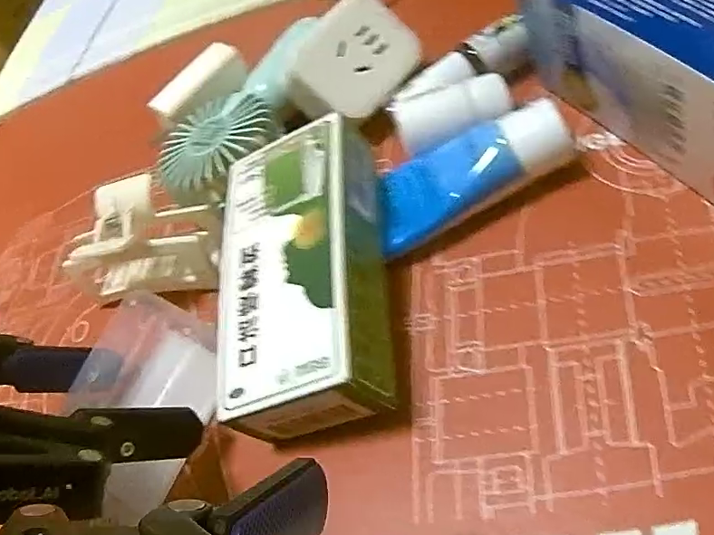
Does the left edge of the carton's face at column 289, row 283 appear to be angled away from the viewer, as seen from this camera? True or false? true
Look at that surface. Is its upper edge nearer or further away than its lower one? further away
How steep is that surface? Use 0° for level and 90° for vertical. 8°
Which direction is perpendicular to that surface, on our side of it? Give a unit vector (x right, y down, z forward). [-0.51, -0.45, -0.73]
